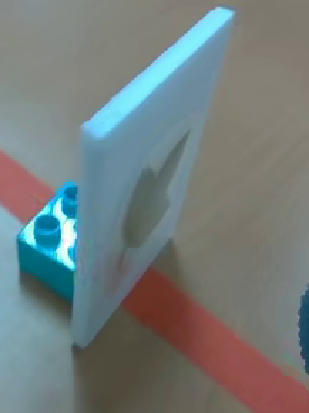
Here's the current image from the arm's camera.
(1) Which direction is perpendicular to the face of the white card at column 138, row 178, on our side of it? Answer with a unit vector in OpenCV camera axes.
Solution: [0.85, 0.46, -0.25]
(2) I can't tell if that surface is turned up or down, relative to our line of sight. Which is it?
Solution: Down
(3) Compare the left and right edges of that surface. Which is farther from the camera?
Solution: Right
